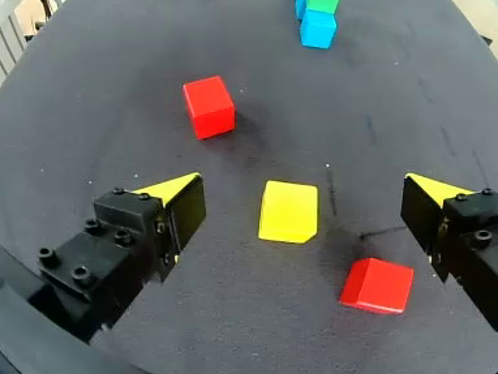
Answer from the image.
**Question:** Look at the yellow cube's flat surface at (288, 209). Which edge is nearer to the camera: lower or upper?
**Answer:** Lower

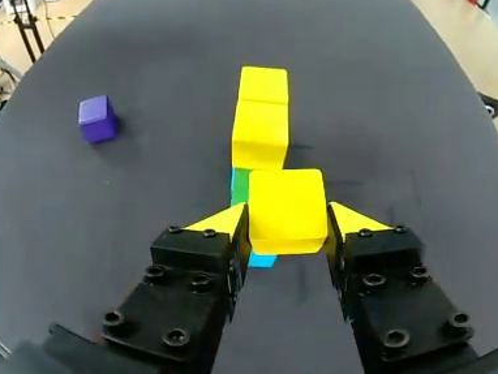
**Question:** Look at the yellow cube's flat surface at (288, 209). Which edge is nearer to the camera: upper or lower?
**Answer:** Lower

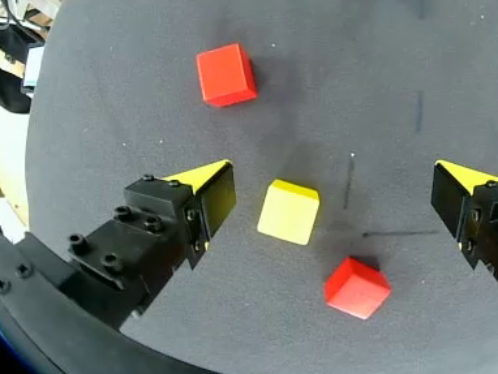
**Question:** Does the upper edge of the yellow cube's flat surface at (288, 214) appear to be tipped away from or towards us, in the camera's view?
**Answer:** Towards

